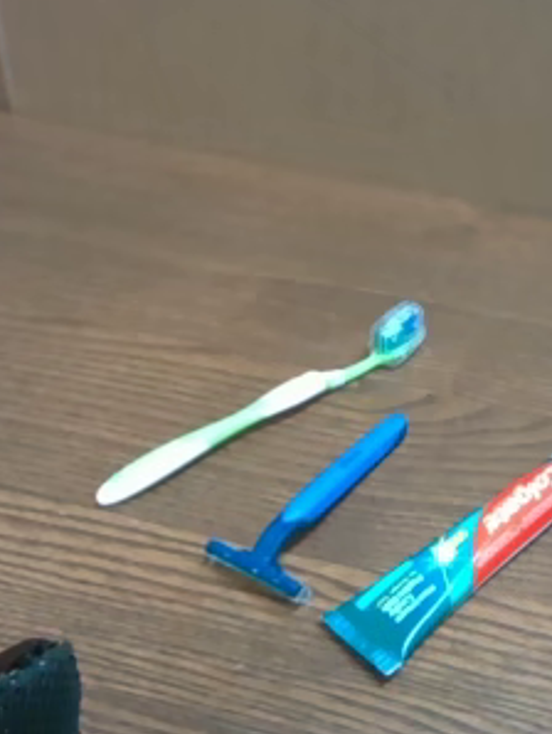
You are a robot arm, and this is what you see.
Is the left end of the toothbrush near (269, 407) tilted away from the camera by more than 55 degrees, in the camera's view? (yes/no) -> no
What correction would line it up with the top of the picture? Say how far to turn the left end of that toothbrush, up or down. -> turn it 26 degrees up
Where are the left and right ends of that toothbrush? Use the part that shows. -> (93, 495) and (431, 327)
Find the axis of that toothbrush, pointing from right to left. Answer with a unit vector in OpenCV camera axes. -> x=-0.78, y=0.37, z=-0.51
